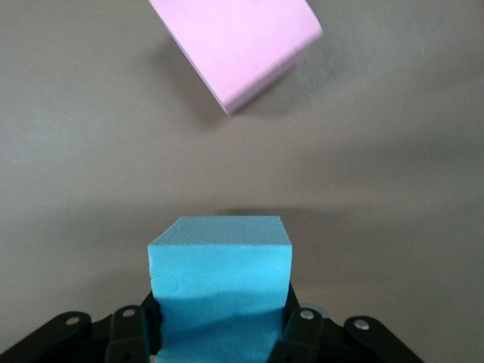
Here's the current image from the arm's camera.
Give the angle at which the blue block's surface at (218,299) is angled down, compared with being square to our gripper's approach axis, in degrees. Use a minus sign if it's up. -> 3
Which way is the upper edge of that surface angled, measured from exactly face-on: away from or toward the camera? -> Toward the camera
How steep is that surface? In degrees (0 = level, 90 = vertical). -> 0°
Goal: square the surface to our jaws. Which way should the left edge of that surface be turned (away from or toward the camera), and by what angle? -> 0°
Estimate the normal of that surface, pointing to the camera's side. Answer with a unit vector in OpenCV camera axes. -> [-0.01, 0.13, -0.99]
